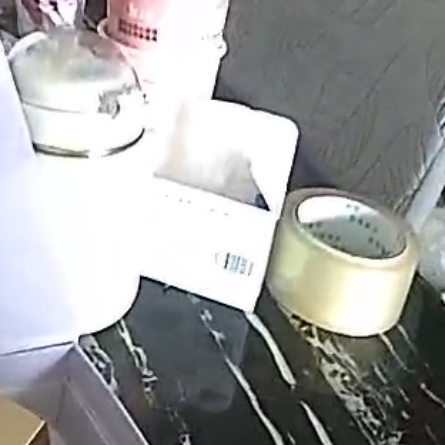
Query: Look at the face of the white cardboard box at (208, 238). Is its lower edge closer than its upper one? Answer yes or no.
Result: no
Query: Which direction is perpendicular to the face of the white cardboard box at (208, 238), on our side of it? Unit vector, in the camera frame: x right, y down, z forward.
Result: [-0.17, 0.43, -0.89]
